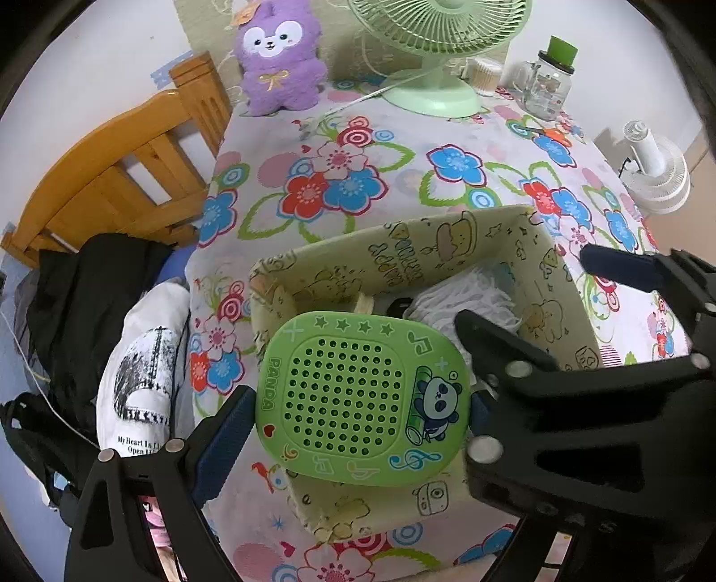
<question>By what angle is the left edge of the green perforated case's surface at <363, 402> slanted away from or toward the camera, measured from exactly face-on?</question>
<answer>0 degrees</answer>
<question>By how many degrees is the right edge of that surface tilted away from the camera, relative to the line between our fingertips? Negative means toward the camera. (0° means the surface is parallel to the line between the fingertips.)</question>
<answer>-2</answer>
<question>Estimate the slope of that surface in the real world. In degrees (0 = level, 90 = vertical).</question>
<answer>2 degrees</answer>
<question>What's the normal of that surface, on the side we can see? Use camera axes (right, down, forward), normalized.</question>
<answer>x=-0.03, y=-0.41, z=-0.91</answer>
